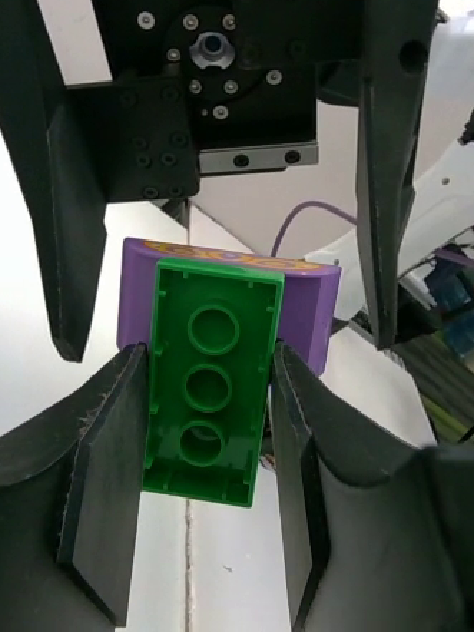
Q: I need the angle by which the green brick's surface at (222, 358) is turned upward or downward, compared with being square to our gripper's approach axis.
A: 38° upward.
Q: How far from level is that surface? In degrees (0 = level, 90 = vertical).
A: 78°.
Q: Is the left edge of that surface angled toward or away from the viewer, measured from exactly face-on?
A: Away from the viewer.
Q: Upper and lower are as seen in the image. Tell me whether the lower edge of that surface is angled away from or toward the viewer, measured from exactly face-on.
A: Away from the viewer.
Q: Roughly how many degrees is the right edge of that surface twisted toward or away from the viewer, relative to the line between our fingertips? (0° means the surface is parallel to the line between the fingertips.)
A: 7° toward the viewer.
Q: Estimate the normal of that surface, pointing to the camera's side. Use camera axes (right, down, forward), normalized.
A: [-0.12, 0.25, -0.96]
